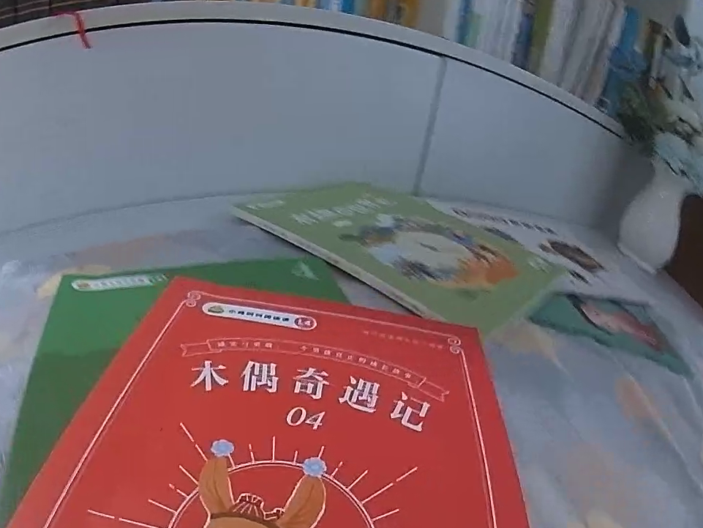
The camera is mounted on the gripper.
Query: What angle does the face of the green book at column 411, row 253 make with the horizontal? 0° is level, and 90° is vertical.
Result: 2 degrees
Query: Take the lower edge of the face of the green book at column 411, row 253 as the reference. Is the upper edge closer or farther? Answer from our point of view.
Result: farther
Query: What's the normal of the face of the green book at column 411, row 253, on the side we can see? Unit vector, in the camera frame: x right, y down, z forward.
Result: (0.14, -0.88, -0.45)
